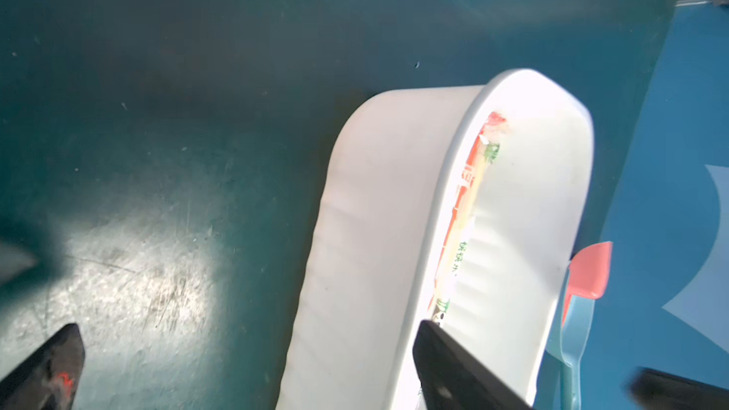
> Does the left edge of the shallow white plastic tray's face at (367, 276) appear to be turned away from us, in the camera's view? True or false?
True
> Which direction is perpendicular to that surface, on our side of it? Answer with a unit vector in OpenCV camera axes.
[-0.73, -0.06, -0.68]
